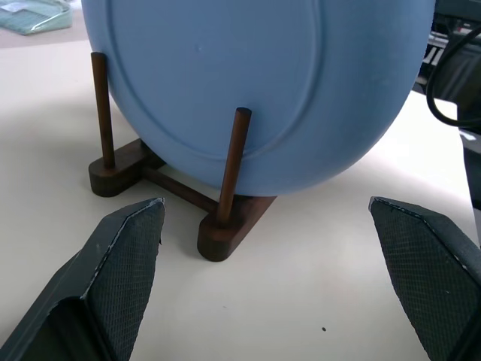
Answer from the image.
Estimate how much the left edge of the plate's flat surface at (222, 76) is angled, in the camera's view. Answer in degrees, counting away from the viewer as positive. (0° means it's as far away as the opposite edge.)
32
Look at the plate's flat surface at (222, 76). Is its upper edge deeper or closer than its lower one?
Closer.
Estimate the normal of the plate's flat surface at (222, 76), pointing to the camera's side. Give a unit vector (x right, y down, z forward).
(-0.48, 0.49, -0.73)
